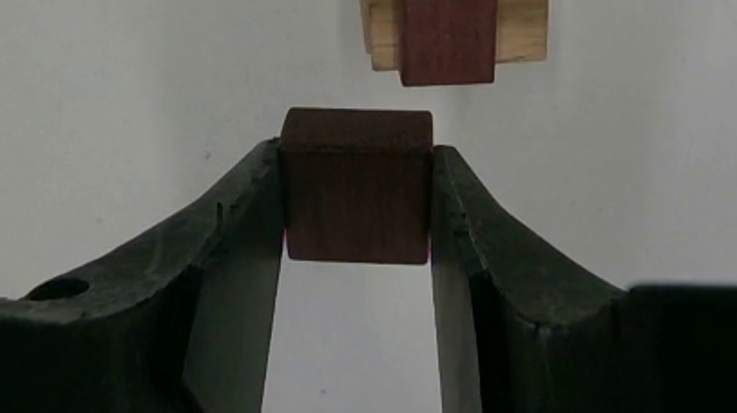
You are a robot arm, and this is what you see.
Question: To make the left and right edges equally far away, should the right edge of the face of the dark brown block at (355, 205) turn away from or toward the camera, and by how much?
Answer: Turn it away from the camera by 7°.

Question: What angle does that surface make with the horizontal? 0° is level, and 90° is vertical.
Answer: 10°.

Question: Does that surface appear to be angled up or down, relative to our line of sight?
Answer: Down.

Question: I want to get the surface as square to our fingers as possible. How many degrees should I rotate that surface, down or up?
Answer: Turn it down by 20°.

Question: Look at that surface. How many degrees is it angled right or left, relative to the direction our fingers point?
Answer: Left by 3°.

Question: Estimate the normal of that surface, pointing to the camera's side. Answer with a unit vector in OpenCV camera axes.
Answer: [-0.07, 0.65, -0.75]

